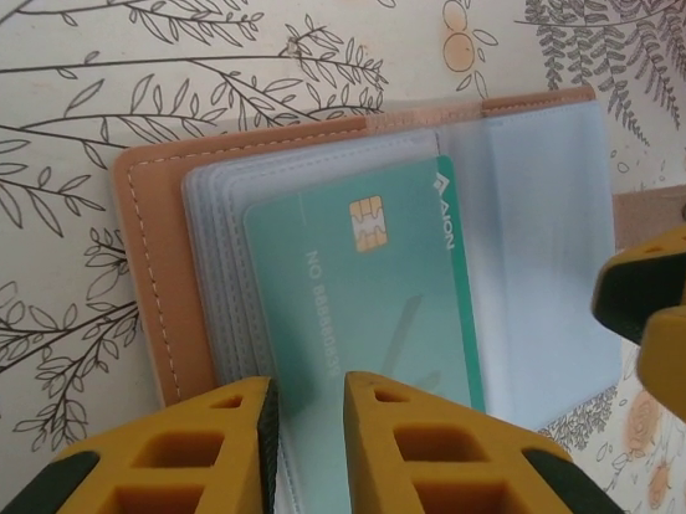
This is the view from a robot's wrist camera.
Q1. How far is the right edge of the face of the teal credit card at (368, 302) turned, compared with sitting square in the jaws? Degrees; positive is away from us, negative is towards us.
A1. 29

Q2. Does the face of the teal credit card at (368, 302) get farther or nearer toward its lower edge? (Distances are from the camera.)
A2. farther

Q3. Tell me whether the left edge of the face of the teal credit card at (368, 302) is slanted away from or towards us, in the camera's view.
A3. towards

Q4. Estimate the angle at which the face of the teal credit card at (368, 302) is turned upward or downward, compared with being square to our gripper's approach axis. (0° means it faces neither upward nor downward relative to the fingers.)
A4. up by 20 deg

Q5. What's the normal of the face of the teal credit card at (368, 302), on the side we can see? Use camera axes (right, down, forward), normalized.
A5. [0.55, 0.14, -0.82]

